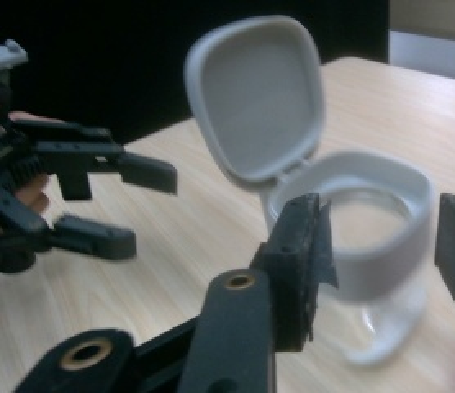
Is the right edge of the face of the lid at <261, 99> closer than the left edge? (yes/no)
no
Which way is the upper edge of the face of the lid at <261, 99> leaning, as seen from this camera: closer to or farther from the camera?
closer
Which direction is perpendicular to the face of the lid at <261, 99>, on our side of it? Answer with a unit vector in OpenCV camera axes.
(0.59, 0.33, -0.74)
